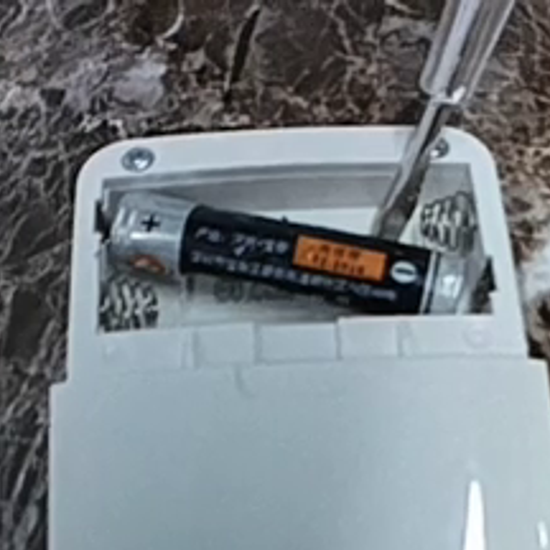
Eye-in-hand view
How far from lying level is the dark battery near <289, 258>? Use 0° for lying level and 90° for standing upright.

17 degrees

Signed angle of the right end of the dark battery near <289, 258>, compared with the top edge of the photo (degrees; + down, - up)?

10

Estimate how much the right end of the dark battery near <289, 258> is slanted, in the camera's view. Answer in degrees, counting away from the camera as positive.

-8

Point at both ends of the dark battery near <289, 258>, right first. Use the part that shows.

<468, 296> and <108, 230>

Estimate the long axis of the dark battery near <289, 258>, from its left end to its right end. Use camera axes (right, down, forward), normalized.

x=0.97, y=0.18, z=-0.14

